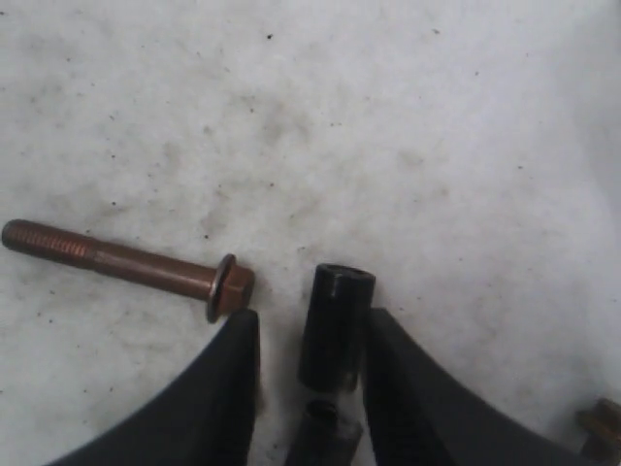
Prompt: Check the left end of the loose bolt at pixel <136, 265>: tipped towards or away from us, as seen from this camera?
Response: away from us

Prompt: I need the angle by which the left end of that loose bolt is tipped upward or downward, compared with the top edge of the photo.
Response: upward by 15°

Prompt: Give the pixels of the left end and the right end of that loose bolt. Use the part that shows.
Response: <3, 228> and <251, 297>

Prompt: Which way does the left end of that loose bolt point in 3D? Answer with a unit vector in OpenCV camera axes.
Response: [-0.96, -0.25, 0.09]

